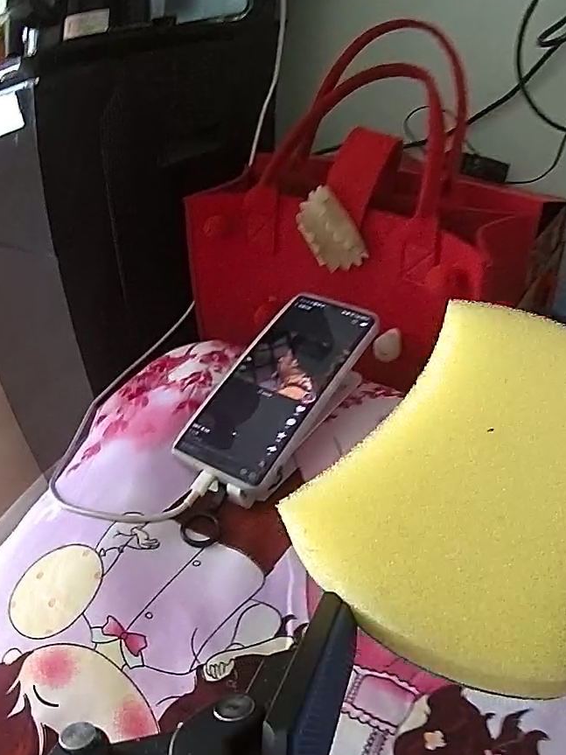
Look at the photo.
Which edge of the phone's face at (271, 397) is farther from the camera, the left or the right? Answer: The left edge.
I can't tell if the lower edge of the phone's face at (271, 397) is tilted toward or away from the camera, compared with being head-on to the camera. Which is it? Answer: Toward the camera.
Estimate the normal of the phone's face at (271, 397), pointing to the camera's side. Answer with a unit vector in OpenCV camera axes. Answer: (-0.20, -0.66, -0.73)
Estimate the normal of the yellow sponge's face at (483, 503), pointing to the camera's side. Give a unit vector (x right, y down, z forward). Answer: (-0.19, -0.64, -0.74)
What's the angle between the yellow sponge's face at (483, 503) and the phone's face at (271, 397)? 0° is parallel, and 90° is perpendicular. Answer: 1°.
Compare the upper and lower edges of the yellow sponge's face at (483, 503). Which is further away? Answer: The upper edge.
